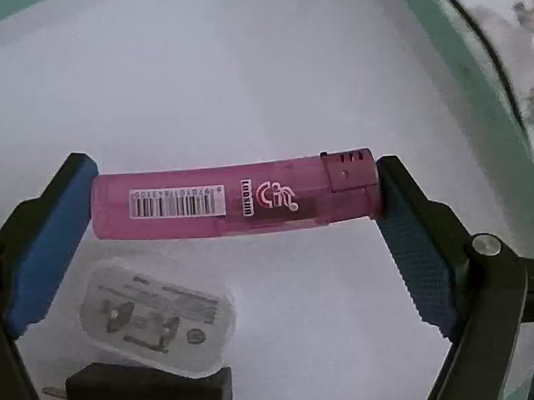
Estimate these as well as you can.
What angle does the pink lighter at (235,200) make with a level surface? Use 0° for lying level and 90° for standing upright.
1 degree.
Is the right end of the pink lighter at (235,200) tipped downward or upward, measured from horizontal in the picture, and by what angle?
Upward by 7 degrees.
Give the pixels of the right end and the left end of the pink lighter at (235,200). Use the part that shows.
(378,177) and (91,211)
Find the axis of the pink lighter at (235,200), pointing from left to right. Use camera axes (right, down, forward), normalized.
[0.99, -0.14, 0.03]
